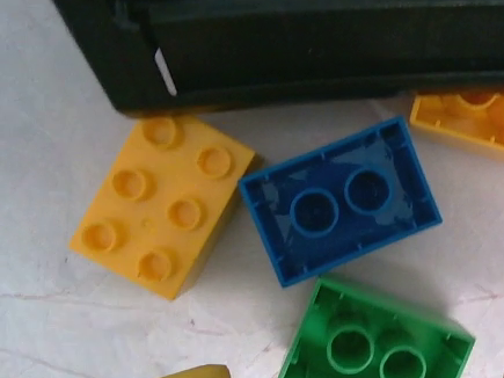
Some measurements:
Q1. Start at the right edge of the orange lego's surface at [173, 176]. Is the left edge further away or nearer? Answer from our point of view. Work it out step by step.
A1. Normal (right, down, forward): (-0.16, -0.01, -0.99)
Result: Further away

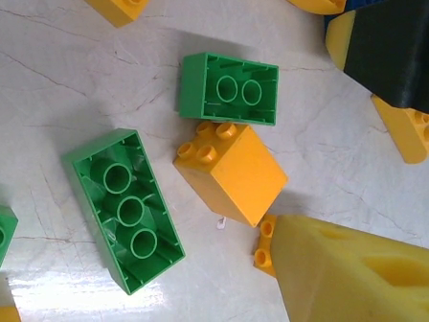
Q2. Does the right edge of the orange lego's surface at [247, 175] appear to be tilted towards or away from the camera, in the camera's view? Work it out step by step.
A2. Normal (right, down, forward): (0.61, 0.11, -0.78)
Result: Away

